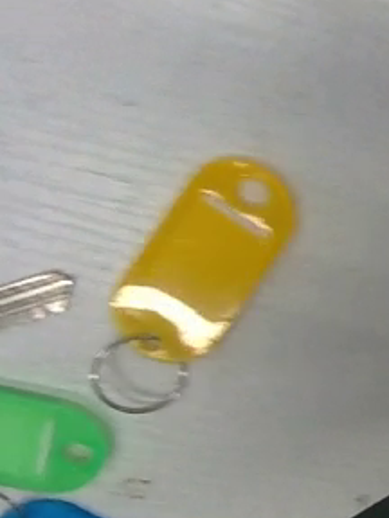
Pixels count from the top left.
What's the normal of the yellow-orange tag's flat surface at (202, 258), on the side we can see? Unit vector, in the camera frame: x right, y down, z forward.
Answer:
(-0.18, 0.27, -0.95)
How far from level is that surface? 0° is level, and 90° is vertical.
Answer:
0 degrees
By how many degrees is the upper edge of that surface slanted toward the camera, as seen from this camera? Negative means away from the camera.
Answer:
16
